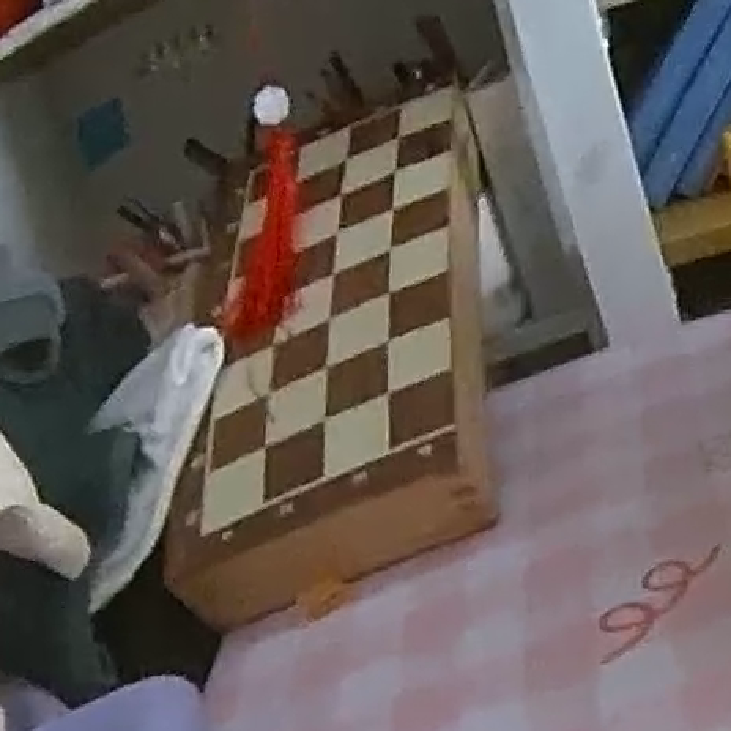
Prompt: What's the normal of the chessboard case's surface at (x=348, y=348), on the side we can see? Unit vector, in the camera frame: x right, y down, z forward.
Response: [-0.44, -0.63, -0.64]

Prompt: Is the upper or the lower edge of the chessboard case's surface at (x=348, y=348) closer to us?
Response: the lower edge

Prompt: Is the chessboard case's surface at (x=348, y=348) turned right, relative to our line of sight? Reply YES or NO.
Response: NO

